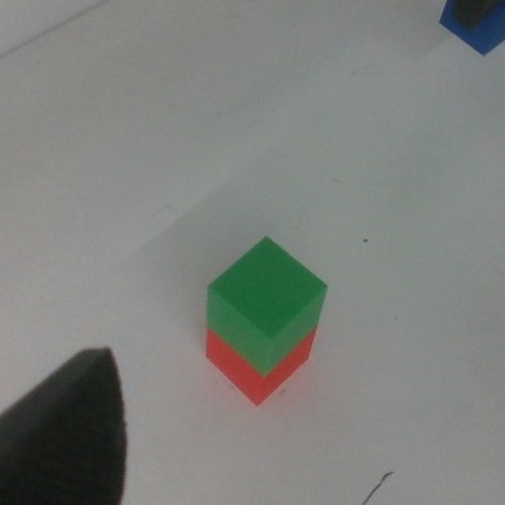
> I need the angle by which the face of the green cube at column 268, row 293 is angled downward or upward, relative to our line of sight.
Up by 23°.
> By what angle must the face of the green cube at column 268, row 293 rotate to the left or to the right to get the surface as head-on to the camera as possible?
Turn it left by 4°.
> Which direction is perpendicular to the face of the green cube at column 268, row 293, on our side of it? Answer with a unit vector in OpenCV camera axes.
x=0.04, y=-0.45, z=-0.89
